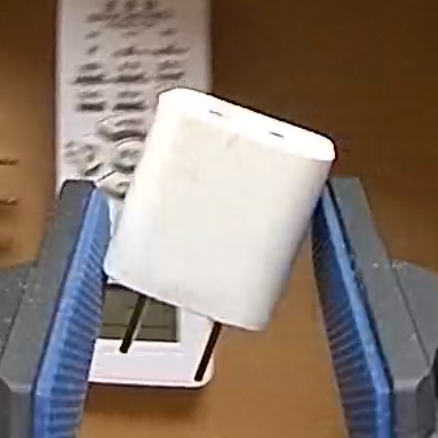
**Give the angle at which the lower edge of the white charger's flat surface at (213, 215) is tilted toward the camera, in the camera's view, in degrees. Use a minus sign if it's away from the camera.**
-10

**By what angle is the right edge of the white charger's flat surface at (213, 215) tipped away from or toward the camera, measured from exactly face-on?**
5 deg toward the camera

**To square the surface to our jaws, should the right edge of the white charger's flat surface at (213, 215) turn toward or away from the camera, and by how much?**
turn it 5 deg away from the camera

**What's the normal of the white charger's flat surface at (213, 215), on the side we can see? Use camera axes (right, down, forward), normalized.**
x=-0.07, y=0.18, z=-0.98

